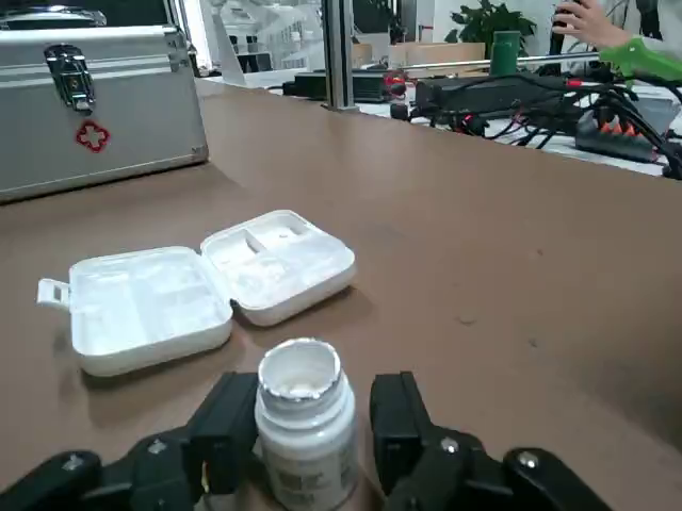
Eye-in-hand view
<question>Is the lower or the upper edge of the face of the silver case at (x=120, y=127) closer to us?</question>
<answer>upper</answer>
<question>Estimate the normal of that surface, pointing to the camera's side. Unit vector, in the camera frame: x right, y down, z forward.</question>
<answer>(0.55, 0.39, -0.74)</answer>
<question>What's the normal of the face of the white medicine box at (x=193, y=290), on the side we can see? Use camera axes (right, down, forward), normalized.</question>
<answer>(-0.05, -0.88, -0.47)</answer>
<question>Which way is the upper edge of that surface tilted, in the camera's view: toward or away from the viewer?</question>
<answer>away</answer>
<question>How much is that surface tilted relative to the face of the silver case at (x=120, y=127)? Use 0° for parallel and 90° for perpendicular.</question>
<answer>89 degrees</answer>
